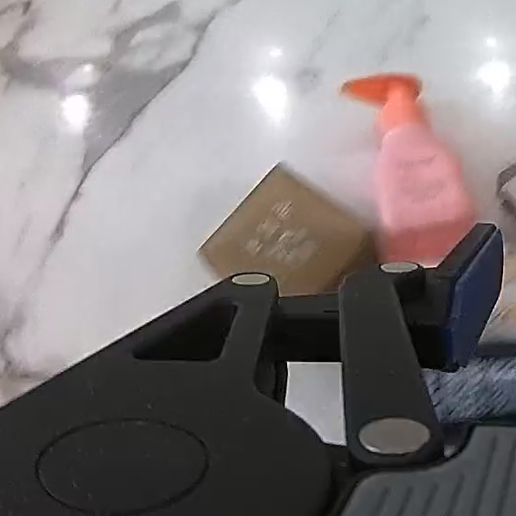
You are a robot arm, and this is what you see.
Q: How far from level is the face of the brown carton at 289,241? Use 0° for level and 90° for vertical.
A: 1°
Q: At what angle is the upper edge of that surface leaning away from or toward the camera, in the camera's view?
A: 26° away
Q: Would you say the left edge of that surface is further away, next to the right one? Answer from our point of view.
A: yes
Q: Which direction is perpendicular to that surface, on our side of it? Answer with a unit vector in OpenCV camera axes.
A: [-0.24, -0.41, -0.88]
